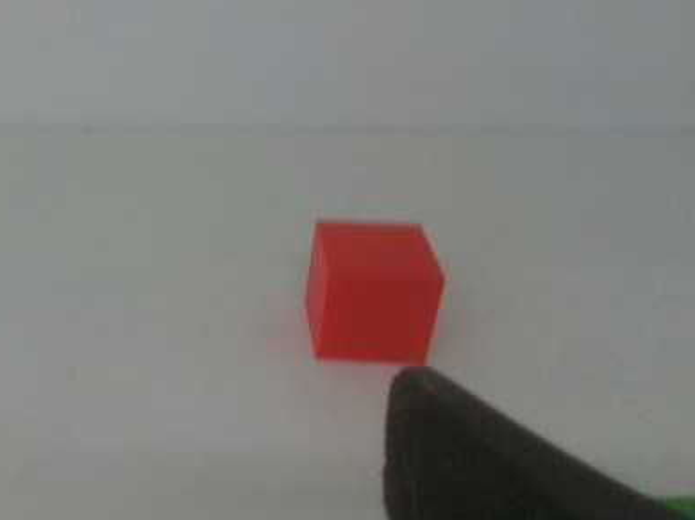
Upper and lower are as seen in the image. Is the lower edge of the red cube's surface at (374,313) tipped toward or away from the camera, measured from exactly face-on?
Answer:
away
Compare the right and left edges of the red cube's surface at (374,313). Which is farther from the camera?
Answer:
right
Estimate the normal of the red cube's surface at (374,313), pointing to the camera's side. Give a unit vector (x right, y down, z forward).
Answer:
(0.14, 0.55, -0.83)
